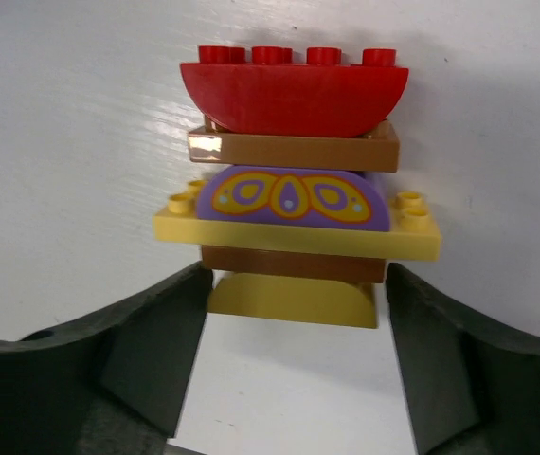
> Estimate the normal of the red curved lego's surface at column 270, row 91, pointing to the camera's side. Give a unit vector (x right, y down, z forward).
(-0.24, 0.45, -0.86)
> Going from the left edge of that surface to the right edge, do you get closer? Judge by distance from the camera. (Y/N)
Y
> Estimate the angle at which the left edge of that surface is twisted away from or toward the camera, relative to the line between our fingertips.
7 degrees away from the camera
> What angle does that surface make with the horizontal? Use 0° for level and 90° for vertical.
2 degrees
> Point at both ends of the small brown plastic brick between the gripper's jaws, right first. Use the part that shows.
column 384, row 272 and column 201, row 257
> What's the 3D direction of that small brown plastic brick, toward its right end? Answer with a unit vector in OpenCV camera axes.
(0.98, 0.08, -0.18)
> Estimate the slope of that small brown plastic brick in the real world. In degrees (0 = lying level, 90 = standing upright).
2 degrees
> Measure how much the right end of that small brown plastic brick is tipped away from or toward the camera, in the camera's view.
7 degrees toward the camera
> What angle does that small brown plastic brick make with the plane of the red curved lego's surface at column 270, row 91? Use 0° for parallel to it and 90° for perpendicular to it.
2 degrees
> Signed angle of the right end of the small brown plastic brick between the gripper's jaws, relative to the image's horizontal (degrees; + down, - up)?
5
